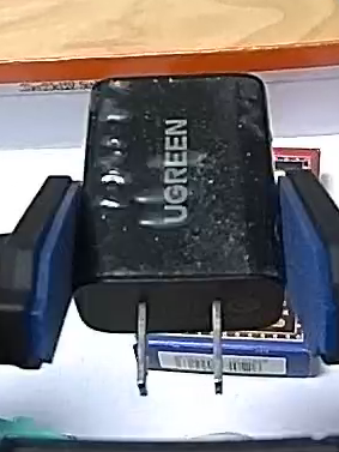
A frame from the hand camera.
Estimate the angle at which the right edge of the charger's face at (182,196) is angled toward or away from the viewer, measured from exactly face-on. toward the viewer by 3 degrees
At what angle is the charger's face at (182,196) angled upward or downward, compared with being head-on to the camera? upward by 38 degrees
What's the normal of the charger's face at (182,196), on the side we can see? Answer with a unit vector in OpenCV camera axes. [-0.05, -0.60, -0.80]
